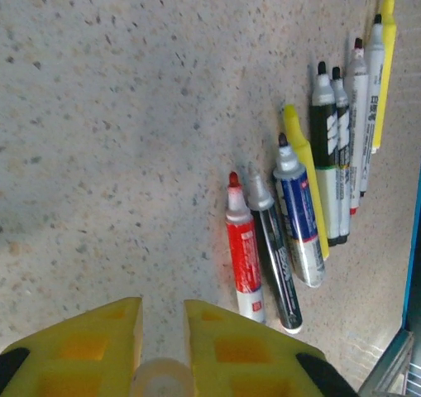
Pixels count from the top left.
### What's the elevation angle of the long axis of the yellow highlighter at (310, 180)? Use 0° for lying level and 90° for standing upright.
4°

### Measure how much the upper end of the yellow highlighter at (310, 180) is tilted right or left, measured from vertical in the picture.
15° left

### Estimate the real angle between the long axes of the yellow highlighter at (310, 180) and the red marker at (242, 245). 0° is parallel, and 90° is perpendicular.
15°

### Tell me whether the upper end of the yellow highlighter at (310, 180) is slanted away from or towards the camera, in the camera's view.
towards the camera

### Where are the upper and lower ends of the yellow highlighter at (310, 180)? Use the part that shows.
(289, 103) and (331, 259)

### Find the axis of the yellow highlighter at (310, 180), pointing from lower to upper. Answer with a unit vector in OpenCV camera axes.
[-0.35, -0.80, -0.49]

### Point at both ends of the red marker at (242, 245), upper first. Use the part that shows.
(232, 171) and (254, 323)

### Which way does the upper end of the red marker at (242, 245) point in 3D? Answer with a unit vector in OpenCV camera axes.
[-0.16, -0.92, -0.36]

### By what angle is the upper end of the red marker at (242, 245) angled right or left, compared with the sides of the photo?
8° left

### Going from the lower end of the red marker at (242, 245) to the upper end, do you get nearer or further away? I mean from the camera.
nearer

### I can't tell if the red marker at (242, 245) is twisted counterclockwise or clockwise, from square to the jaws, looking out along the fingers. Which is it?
counterclockwise

